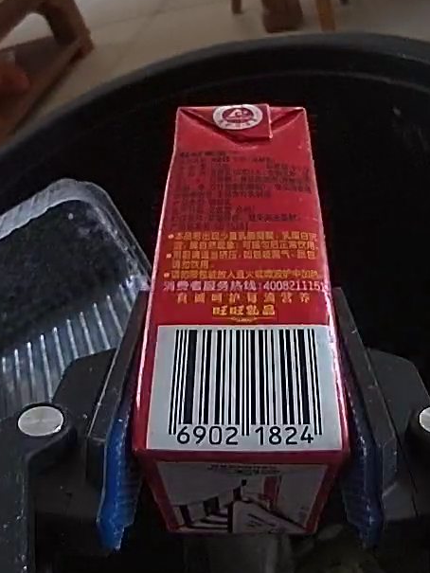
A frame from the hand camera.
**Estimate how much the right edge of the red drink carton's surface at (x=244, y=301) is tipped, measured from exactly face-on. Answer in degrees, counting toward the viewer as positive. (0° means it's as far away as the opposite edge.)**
1

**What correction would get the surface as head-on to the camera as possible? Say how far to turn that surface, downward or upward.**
turn it 34 degrees downward

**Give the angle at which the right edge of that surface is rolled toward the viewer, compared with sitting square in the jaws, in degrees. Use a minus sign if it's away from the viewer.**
2

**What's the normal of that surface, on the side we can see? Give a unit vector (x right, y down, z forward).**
[-0.05, -0.57, -0.82]

